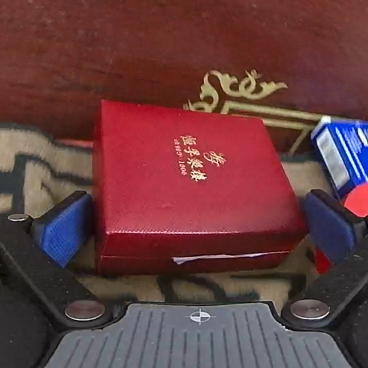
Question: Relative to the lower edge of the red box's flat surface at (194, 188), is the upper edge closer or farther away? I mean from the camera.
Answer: Farther away.

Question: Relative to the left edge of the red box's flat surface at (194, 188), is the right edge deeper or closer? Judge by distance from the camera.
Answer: Deeper.

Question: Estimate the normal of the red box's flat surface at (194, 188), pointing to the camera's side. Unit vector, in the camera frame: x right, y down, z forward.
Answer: x=0.29, y=-0.57, z=-0.77

